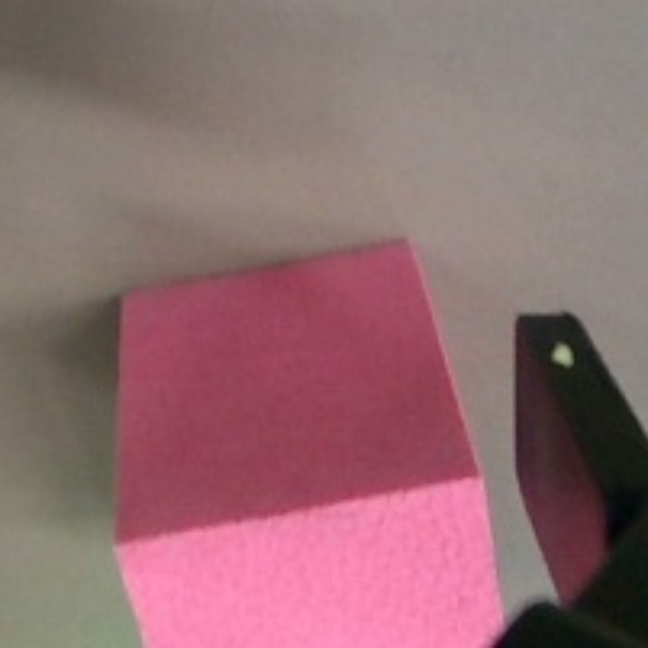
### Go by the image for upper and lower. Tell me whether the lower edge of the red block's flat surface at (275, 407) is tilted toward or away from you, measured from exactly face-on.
Toward

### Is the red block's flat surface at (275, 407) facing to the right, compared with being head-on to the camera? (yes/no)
No

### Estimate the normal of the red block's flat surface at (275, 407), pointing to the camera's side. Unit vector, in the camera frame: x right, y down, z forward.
x=-0.13, y=-0.74, z=-0.66

